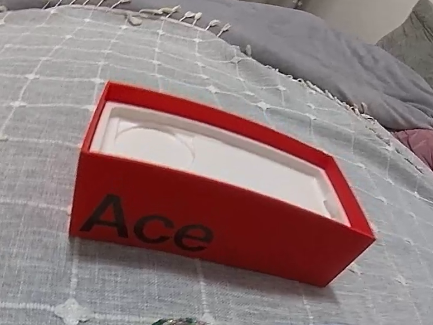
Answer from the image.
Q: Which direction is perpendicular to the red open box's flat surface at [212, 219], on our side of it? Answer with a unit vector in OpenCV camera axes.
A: x=0.10, y=0.56, z=-0.83
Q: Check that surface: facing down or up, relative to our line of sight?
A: Down
